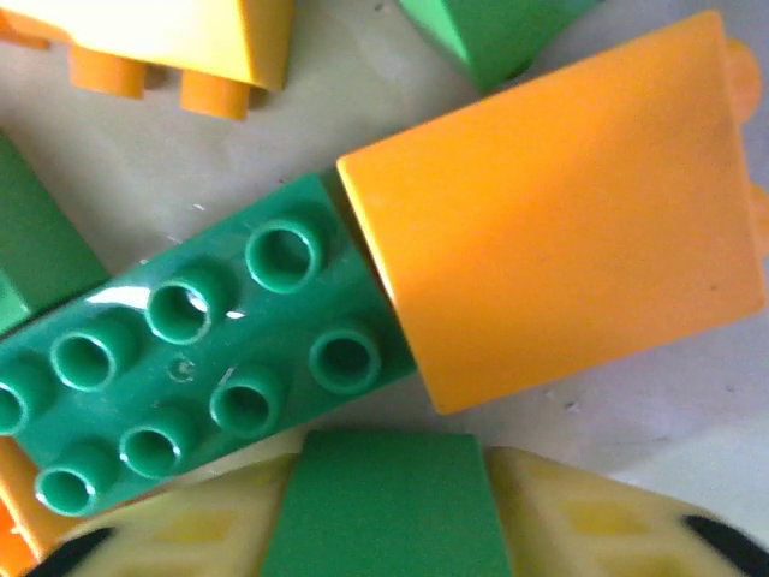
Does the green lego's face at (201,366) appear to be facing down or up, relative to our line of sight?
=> Down
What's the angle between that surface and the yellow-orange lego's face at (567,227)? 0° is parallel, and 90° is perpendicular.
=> 1 degree
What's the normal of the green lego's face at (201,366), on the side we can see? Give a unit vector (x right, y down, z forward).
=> [-0.04, 0.27, -0.96]
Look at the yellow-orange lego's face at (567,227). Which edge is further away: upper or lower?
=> Lower
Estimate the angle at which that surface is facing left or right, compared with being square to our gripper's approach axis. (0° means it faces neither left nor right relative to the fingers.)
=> Left by 2 degrees
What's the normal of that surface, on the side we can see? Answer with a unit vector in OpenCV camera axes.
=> [-0.05, 0.28, -0.96]
